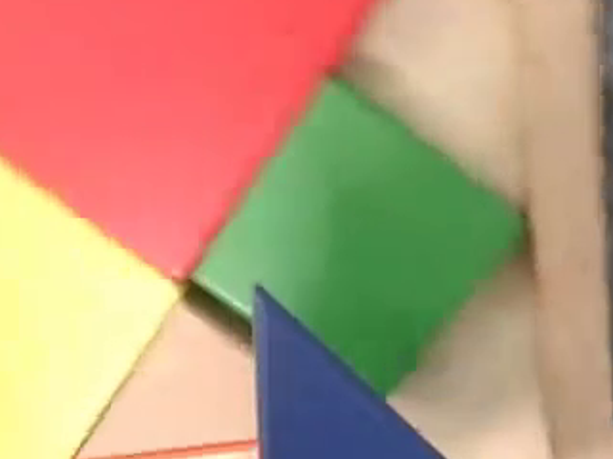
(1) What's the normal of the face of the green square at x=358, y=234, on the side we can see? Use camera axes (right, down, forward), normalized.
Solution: x=-0.12, y=0.19, z=-0.98
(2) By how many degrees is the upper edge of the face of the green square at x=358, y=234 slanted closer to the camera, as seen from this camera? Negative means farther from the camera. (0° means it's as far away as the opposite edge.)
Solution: 11
